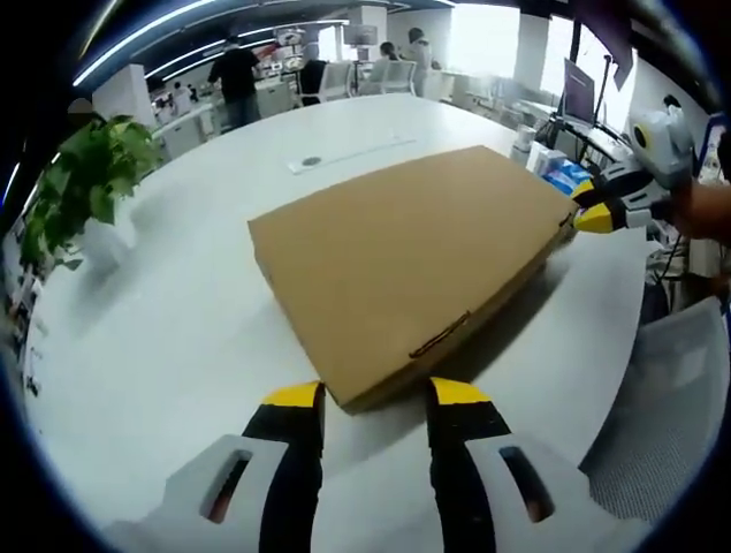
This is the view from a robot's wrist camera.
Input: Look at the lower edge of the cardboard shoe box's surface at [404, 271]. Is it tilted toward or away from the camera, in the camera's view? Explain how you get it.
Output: Normal (right, down, forward): (-0.04, -0.61, -0.79)
Result: Toward
